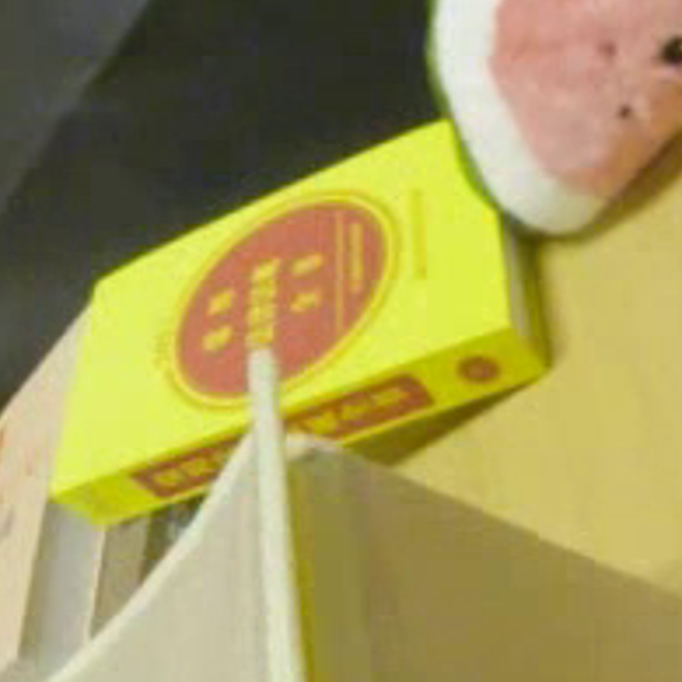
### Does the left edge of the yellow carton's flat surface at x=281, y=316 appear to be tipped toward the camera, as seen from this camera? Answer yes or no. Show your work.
Normal (right, down, forward): [-0.51, -0.55, -0.66]
Result: No.

